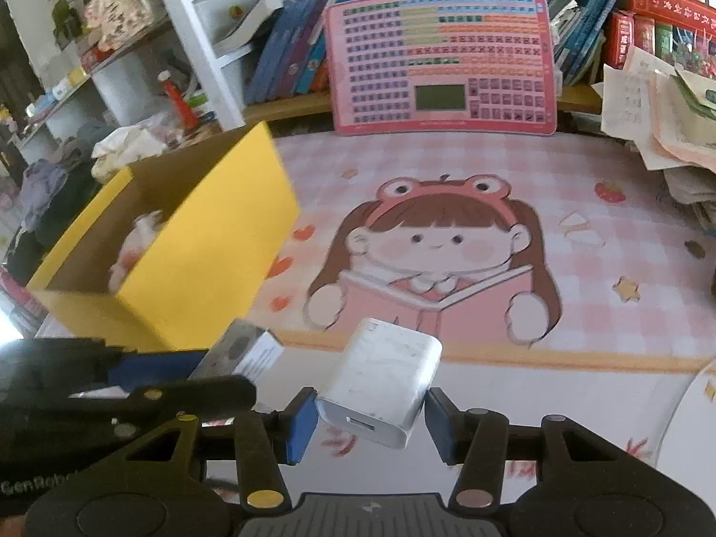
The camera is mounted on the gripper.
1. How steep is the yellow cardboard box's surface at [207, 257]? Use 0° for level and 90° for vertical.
90 deg
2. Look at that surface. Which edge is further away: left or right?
the right edge
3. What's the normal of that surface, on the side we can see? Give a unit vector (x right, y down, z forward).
[0.94, 0.03, -0.35]
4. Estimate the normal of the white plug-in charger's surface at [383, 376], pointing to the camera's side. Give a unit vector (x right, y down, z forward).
[-0.09, -0.72, -0.69]
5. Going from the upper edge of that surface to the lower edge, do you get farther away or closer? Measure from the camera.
closer
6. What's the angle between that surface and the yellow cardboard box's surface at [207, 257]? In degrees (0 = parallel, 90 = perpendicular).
82 deg
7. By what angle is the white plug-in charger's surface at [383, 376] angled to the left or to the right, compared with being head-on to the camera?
2 deg to the left
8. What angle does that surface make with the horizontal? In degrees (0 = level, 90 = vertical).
9 deg
